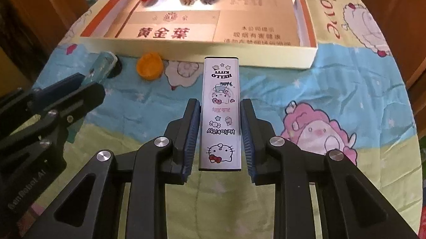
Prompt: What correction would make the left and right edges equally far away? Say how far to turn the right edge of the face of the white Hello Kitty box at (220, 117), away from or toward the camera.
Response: Turn it away from the camera by 1 deg

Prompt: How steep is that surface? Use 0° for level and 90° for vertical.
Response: 8 deg

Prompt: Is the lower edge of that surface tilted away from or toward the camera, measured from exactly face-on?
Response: Toward

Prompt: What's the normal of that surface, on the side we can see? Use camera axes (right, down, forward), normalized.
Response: (-0.06, -0.28, -0.96)

